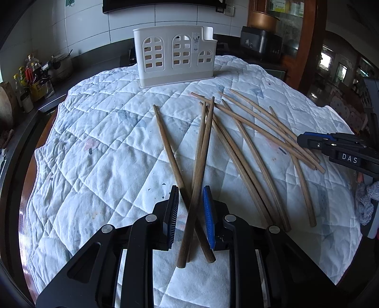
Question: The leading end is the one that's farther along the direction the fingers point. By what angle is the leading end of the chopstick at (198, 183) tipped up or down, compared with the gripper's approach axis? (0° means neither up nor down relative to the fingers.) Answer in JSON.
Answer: {"direction": "up", "degrees": 33}

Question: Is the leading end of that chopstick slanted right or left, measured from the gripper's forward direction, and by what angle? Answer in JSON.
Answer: {"direction": "right", "degrees": 13}

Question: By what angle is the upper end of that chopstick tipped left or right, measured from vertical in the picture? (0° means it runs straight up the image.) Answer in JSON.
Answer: {"direction": "right", "degrees": 11}

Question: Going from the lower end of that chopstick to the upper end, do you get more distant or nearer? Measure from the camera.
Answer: More distant

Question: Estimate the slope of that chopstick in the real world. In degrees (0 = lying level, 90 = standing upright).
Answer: 1°

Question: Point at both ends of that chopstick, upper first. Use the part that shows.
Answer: (213, 96) and (180, 268)

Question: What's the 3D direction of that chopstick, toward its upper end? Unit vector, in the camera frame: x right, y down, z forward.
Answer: x=0.20, y=-0.74, z=0.65

